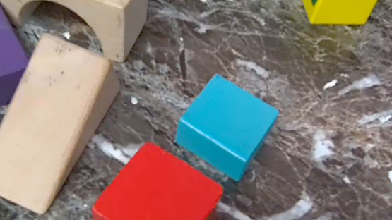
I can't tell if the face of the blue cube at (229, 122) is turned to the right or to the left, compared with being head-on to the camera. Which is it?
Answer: right
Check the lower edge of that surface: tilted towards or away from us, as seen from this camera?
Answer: towards
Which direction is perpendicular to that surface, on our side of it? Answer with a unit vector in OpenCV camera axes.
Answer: (0.13, -0.62, -0.77)
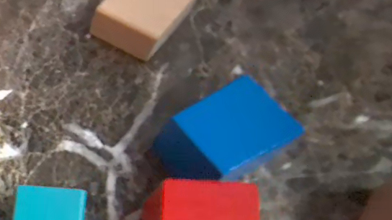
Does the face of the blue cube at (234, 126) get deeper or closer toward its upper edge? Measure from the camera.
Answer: deeper
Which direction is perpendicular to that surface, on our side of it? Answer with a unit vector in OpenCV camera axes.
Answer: (0.26, -0.41, -0.87)
